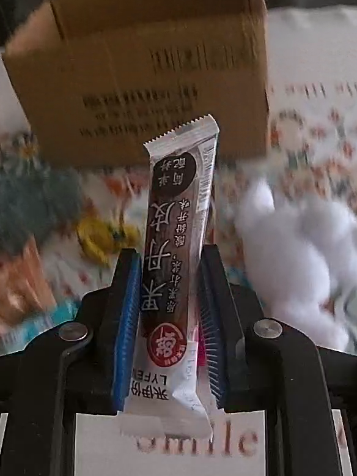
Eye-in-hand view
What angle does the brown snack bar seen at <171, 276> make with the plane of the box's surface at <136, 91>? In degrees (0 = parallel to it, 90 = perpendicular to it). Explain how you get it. Ends: lower <154, 436>; upper <187, 113>
Axis, upper to lower (right, down, forward): (-0.09, 0.97, -0.23)
Other normal: (-0.06, 0.83, -0.55)
Result: 70°
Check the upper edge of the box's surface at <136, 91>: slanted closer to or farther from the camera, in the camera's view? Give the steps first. Normal (right, down, forward): (-0.06, 0.83, -0.55)
Result: closer
